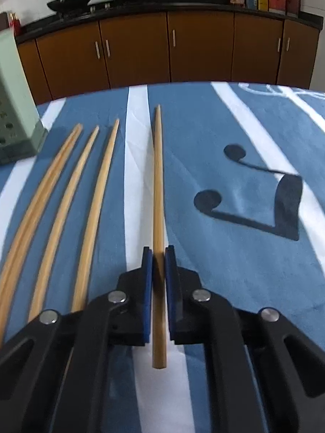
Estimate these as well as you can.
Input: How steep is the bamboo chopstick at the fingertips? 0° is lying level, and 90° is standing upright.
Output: 1°
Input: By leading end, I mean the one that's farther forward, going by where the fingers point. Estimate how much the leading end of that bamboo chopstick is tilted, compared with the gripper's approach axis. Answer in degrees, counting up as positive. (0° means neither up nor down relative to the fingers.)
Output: 34
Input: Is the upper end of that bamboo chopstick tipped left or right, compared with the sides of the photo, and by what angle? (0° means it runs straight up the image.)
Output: Left by 1°
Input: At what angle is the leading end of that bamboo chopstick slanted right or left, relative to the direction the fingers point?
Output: 0°
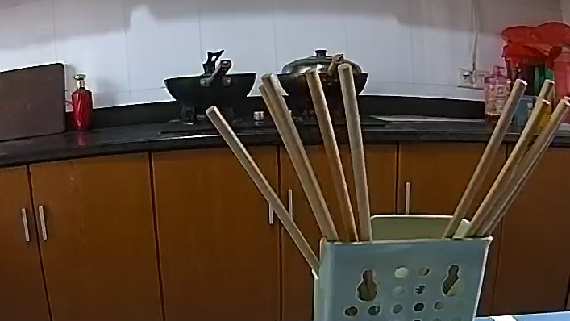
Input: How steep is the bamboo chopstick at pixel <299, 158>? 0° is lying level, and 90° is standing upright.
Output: 62°
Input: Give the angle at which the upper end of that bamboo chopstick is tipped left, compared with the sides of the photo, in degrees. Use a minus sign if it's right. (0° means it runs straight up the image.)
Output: 23
